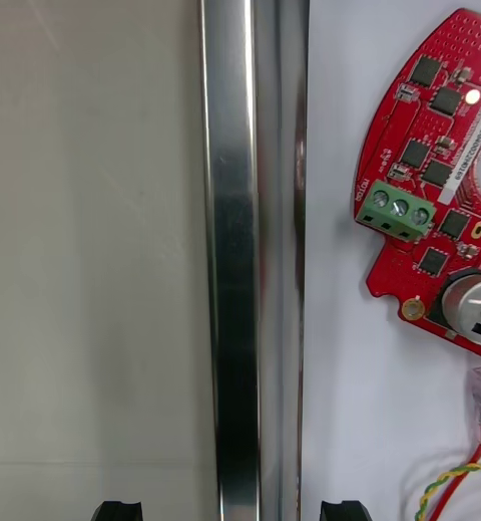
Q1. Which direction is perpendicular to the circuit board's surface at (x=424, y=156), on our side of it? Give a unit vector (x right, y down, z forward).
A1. x=-0.17, y=0.05, z=-0.98

